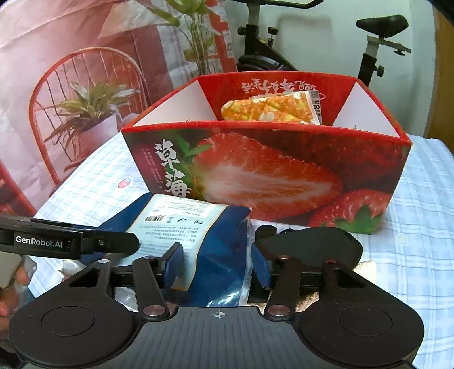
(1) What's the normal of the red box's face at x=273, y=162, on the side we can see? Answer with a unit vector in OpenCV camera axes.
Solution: (-0.31, 0.65, -0.69)
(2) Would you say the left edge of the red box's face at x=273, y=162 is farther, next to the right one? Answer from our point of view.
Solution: yes
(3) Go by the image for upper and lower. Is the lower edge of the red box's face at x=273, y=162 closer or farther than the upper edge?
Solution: farther
